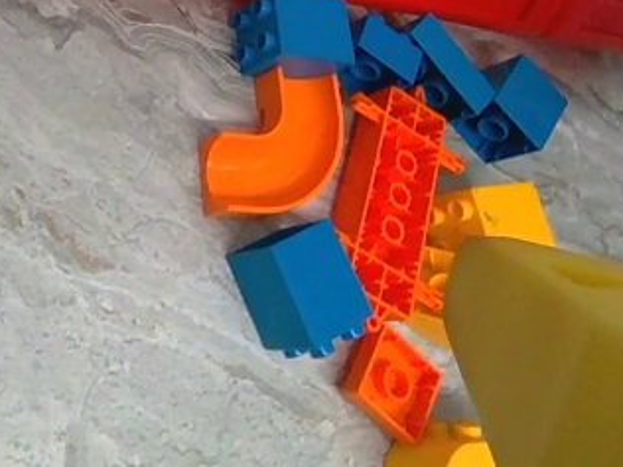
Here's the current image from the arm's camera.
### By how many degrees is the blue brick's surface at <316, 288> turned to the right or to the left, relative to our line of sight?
To the right by 34°.

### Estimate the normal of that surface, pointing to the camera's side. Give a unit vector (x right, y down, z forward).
(0.56, -0.14, -0.82)

